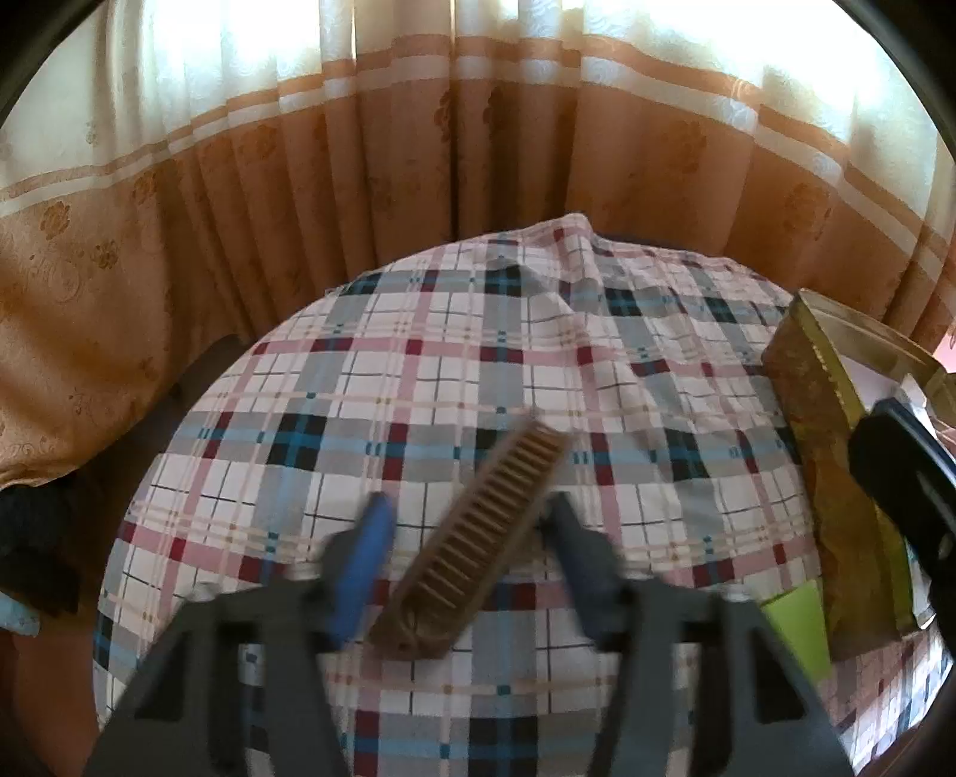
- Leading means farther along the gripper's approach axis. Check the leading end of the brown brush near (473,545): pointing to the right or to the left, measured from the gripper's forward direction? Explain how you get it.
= Ends: upper (547,424); lower (392,660)
Axis, lower to upper (right, down, forward): (0.50, -0.61, 0.61)
Fingers: (-0.04, -0.21, 0.98)
Result: To the right.
